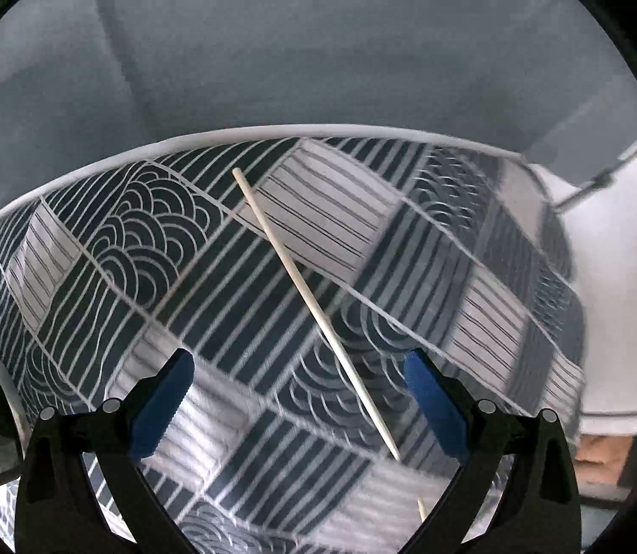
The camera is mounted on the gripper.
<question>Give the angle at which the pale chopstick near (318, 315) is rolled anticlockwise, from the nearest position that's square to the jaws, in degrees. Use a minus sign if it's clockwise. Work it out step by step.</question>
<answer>Ends: upper (233, 168); lower (401, 459)
Axis, lower to upper (right, down, forward): [-0.50, -0.86, 0.11]
Fingers: [-0.09, -0.26, 0.96]
Result: 32</answer>
